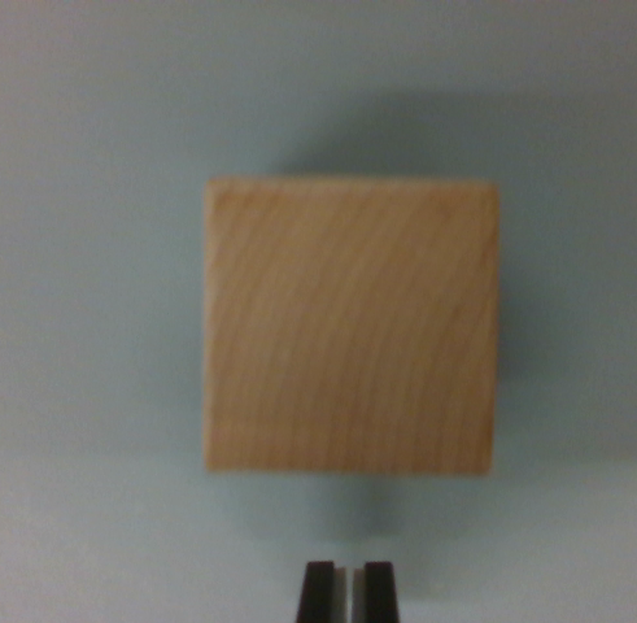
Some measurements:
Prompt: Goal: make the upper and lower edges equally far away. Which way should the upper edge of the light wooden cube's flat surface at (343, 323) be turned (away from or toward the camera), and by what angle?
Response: turn it away from the camera by 5 deg

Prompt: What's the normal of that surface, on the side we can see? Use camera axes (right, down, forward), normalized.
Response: (-0.02, 0.07, -1.00)

